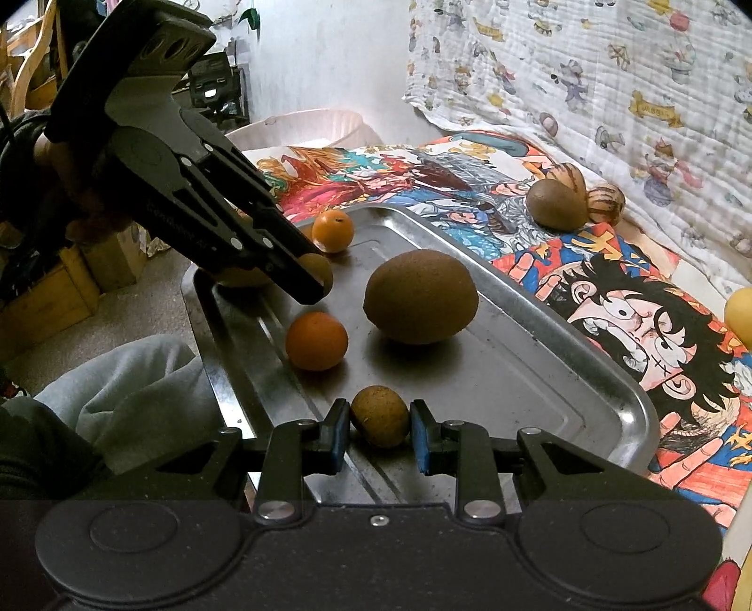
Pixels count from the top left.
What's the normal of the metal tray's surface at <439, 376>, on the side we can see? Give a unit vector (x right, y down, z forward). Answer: (0.00, -0.74, -0.67)
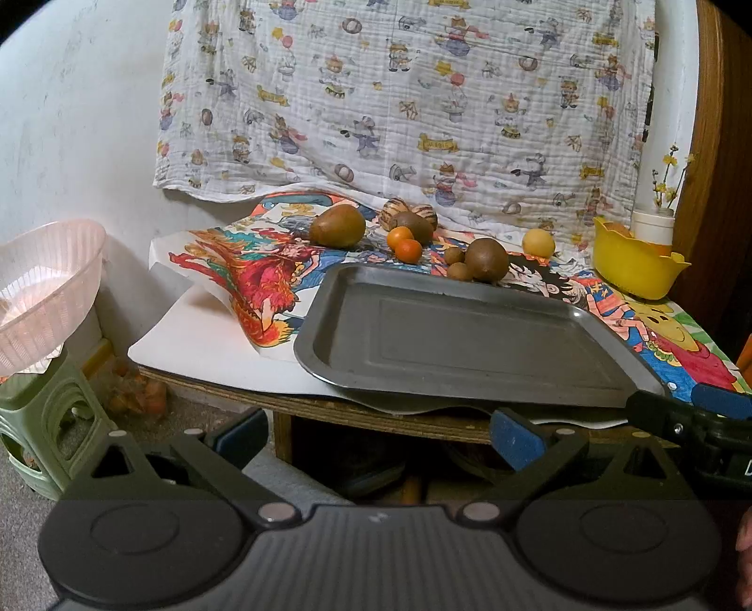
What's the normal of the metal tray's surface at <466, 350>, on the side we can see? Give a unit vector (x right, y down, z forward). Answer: (0.15, -0.89, -0.44)
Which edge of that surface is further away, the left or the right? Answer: the right edge
